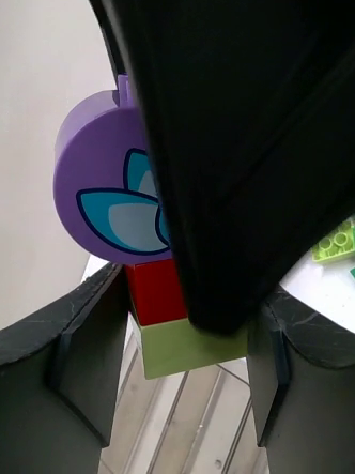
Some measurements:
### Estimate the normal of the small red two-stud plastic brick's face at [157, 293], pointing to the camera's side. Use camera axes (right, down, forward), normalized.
x=0.21, y=0.10, z=-0.97

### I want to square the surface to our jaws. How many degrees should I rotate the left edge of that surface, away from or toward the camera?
turn it away from the camera by 15°

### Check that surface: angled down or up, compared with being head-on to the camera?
down

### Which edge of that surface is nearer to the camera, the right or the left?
left

